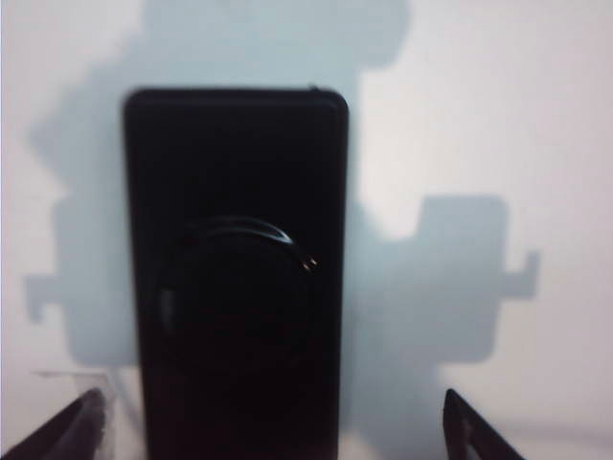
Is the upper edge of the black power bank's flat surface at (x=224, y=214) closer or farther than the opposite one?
closer
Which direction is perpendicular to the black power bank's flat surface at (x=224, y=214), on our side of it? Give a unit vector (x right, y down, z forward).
(0.01, 0.17, -0.98)
